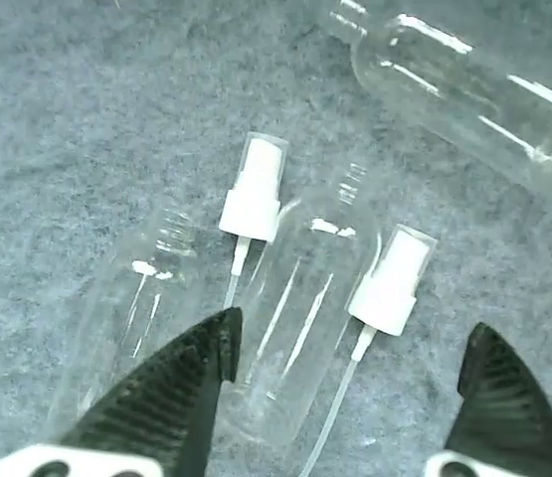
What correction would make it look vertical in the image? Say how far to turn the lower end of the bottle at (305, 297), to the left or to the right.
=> turn it 19° right
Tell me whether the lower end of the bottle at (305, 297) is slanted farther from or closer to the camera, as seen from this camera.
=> farther
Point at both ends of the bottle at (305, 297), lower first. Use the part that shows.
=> (255, 442) and (351, 163)
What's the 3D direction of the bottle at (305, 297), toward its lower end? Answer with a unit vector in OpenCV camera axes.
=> x=-0.32, y=0.94, z=0.07
